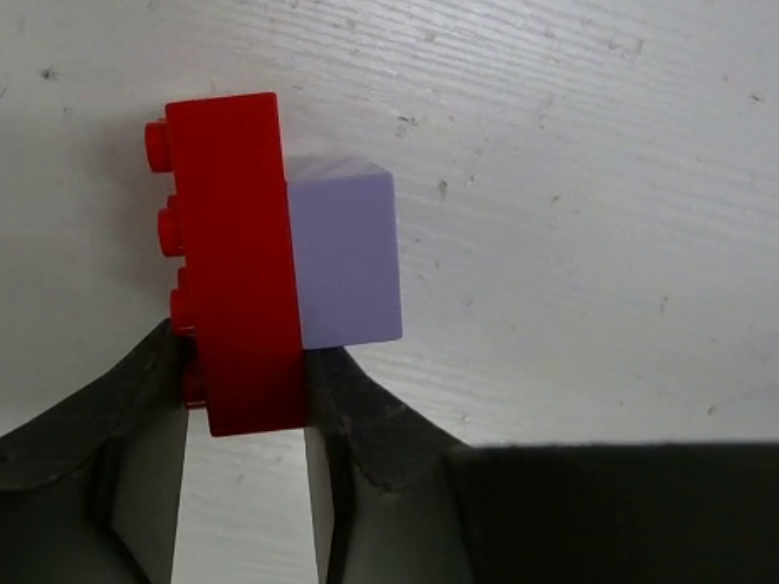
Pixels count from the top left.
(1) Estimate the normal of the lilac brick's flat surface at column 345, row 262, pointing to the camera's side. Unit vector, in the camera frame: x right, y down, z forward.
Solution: (0.22, 0.28, -0.93)
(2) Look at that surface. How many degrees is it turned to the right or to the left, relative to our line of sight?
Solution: Right by 10 degrees
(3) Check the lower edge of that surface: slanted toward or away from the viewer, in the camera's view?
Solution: Away
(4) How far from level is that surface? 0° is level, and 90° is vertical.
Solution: 4 degrees
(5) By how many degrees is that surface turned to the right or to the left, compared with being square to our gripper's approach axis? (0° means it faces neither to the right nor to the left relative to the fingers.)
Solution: Right by 4 degrees
